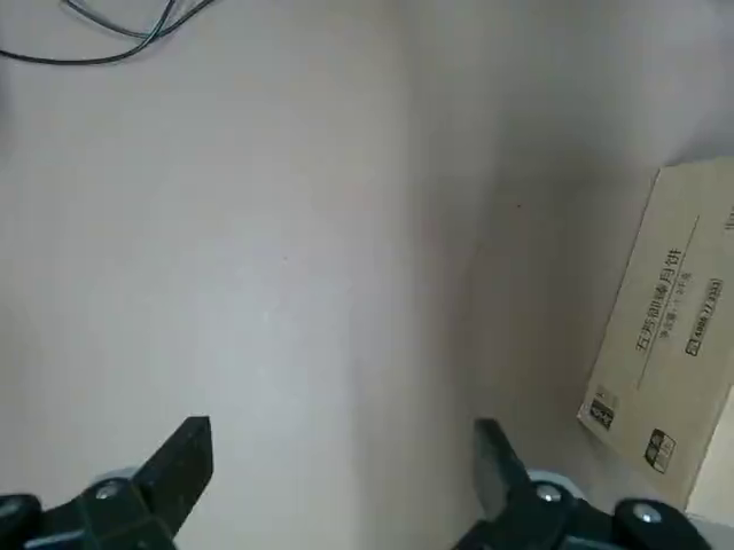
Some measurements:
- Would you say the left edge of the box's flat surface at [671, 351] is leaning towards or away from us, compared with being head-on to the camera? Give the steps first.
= Normal (right, down, forward): x=-0.97, y=-0.25, z=0.01
Result: away from us
